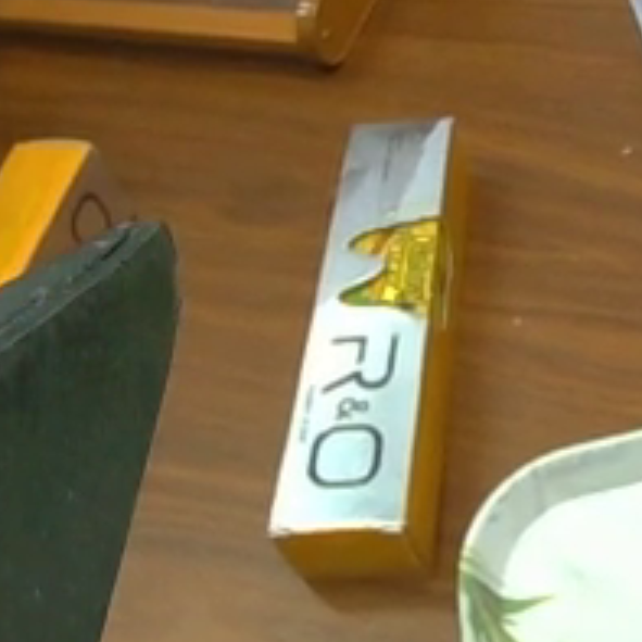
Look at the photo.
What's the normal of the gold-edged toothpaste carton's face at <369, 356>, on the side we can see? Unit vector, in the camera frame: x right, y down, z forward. x=-0.30, y=-0.56, z=-0.77
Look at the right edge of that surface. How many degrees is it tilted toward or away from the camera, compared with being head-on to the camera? 19 degrees toward the camera
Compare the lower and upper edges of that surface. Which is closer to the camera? the lower edge
